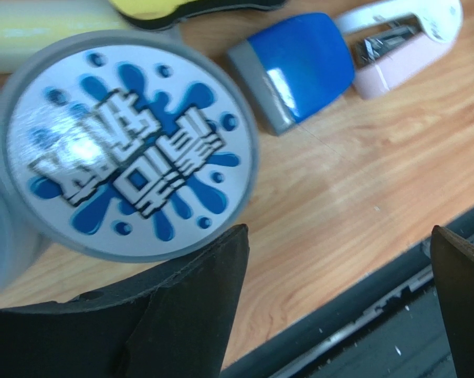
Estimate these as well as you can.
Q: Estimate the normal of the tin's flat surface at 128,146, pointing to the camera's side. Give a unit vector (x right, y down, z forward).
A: [0.14, 0.20, -0.97]
